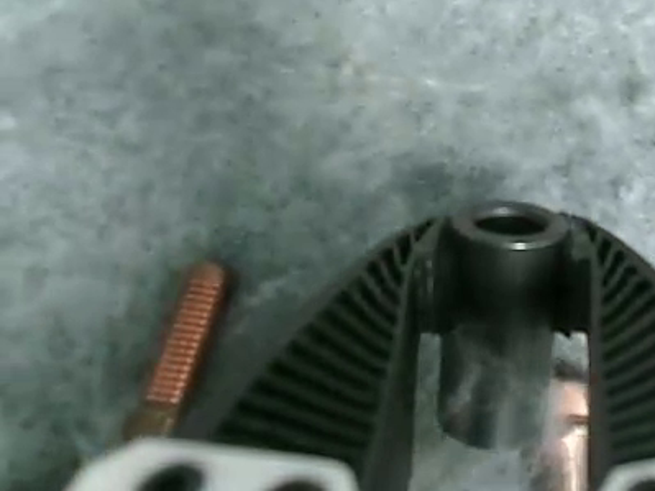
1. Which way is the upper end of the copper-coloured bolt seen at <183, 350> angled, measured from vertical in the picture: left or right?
Right
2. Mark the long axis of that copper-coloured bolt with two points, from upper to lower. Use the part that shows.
<216, 264> and <148, 443>
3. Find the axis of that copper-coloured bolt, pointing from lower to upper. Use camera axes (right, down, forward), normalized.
x=0.27, y=-0.95, z=0.17
